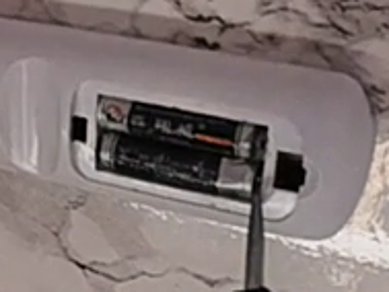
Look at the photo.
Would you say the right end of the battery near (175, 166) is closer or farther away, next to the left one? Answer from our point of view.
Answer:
closer
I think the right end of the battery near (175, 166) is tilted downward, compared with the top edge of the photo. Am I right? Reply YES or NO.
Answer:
YES
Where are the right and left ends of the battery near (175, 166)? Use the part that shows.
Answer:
(252, 183) and (97, 148)
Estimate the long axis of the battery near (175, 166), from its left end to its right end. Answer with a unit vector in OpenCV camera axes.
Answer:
(0.94, 0.20, -0.27)
